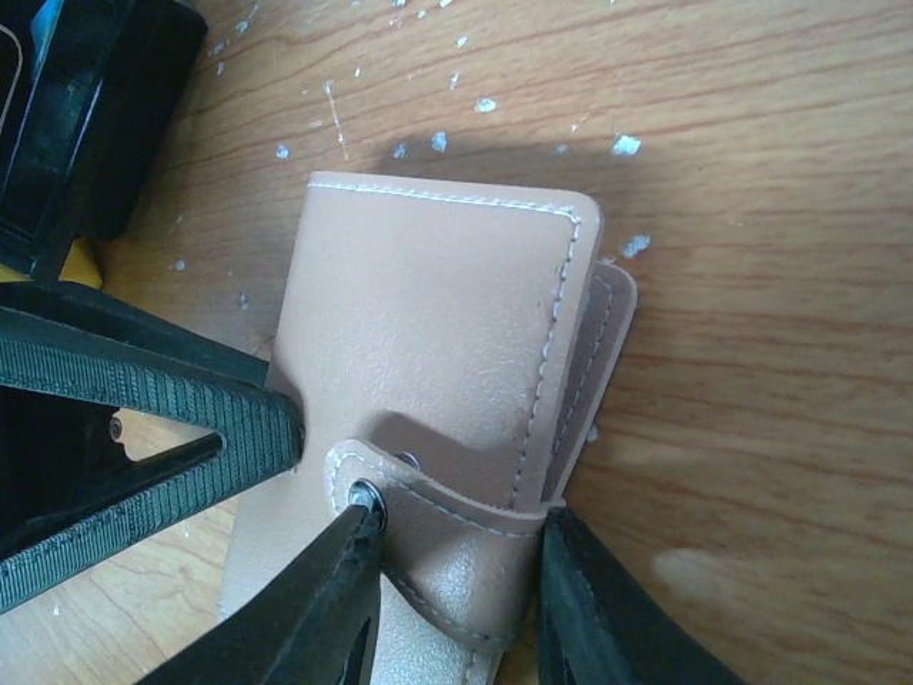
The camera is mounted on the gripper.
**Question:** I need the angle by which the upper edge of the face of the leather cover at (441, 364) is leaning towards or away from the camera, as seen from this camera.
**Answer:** 3° away

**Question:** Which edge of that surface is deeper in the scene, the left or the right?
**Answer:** left

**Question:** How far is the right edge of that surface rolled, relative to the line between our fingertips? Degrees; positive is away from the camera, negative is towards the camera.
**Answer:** -36

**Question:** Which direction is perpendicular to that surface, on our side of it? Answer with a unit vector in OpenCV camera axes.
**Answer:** x=-0.61, y=-0.07, z=-0.79

